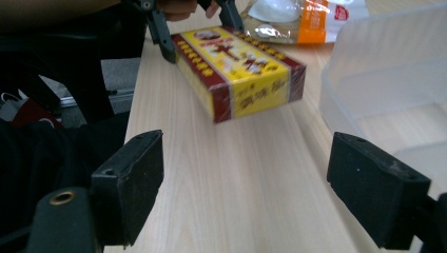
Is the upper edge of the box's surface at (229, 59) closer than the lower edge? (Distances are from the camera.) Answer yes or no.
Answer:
no
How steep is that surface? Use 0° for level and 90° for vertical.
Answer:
10 degrees
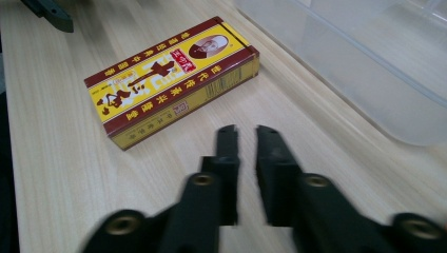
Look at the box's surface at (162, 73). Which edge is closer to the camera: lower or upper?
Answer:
lower
